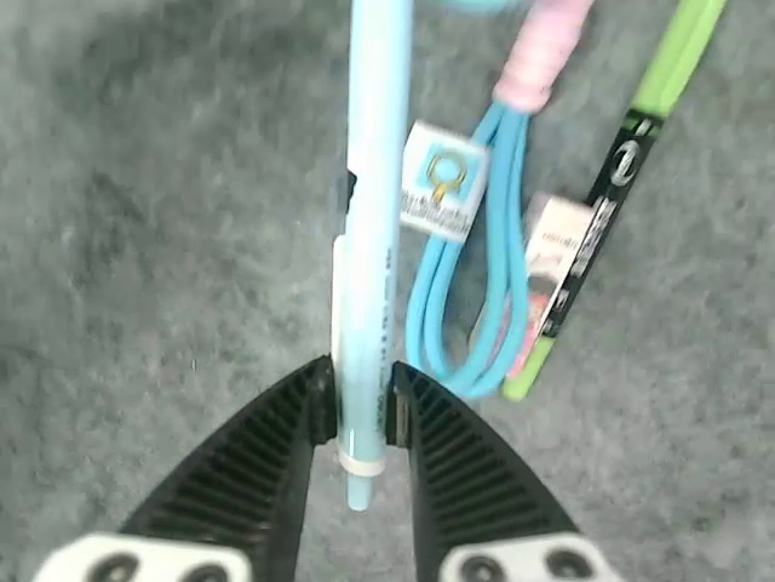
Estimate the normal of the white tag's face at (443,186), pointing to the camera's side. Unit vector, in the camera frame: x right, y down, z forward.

x=0.01, y=0.31, z=-0.95

